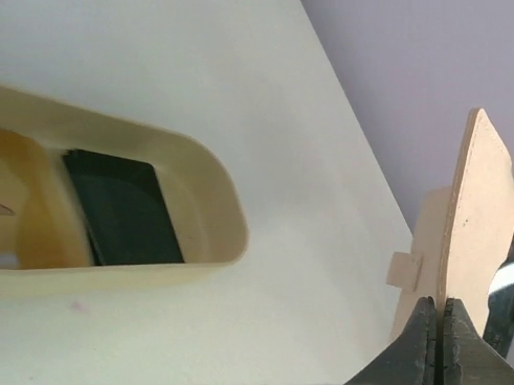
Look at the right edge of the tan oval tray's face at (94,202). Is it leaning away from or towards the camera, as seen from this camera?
Away.
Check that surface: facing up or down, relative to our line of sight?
Up.
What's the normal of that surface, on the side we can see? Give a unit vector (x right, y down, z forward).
[0.73, -0.39, -0.57]
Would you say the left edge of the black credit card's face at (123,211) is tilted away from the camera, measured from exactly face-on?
Nope.
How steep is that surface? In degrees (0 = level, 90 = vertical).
2°.
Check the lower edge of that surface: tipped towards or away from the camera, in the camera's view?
Towards.
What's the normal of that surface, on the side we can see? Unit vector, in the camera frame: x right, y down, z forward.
[0.72, -0.40, -0.57]
